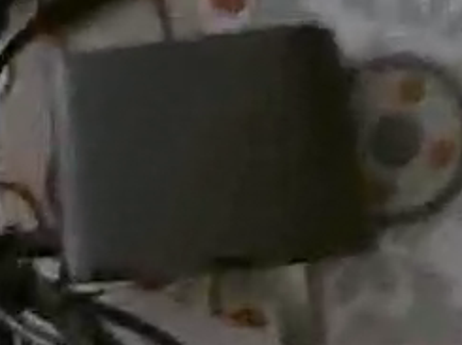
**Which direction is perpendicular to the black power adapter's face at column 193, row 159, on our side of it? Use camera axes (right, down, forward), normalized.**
[-0.17, -0.04, -0.98]

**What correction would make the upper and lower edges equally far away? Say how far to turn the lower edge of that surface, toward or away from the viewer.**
Turn it 3° away from the viewer.

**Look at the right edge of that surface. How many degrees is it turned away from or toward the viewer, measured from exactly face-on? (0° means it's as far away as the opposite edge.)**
12° toward the viewer.

